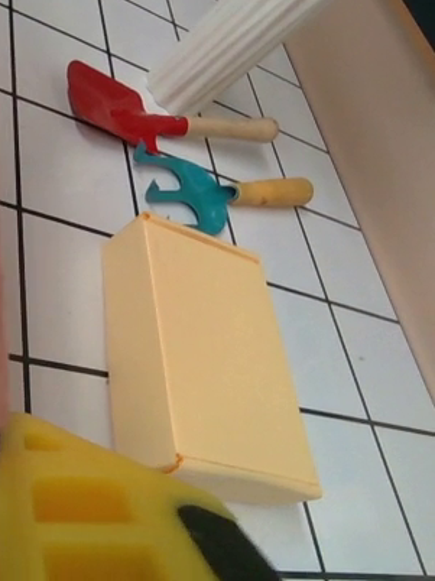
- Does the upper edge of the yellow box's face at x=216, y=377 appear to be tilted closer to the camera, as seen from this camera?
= No.
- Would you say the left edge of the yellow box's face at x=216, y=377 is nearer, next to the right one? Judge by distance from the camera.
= Yes.
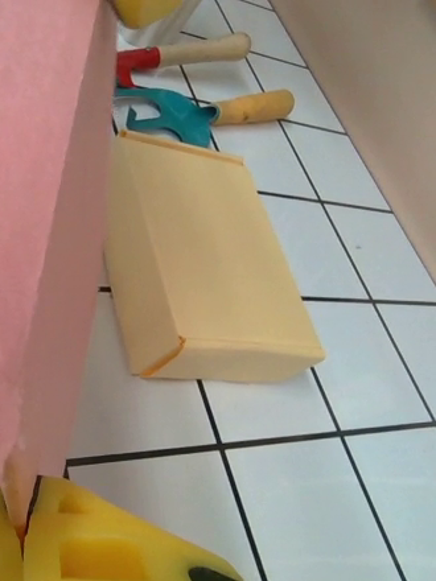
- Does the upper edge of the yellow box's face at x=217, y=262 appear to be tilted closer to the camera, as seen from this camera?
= No.
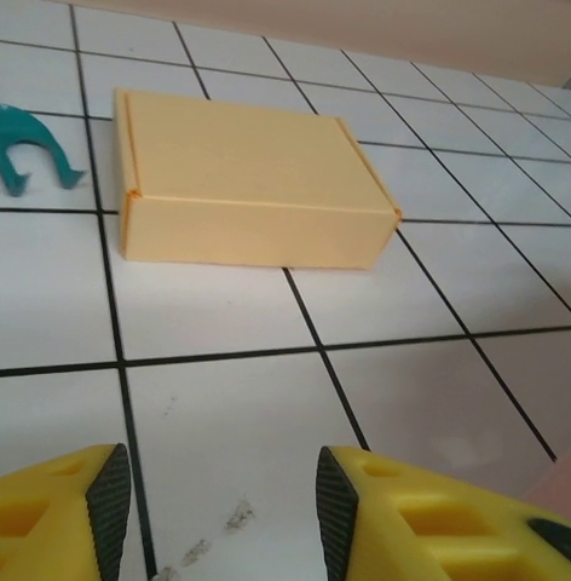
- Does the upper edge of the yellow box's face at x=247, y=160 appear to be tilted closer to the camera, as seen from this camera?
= No.
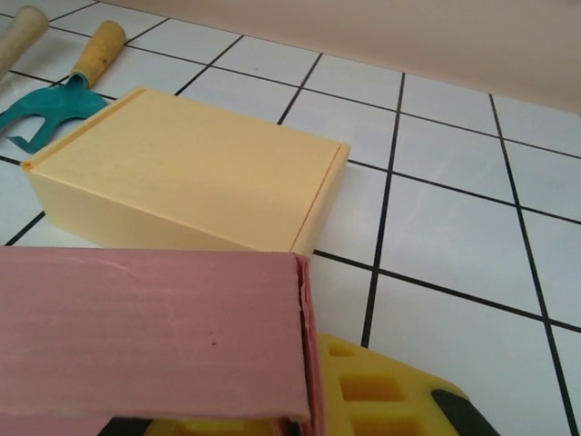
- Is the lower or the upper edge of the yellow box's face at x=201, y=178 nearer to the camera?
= Lower.
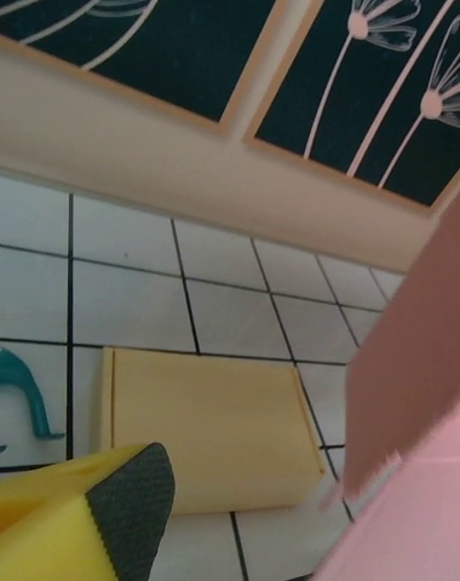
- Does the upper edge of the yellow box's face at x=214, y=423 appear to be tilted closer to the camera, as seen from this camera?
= No.
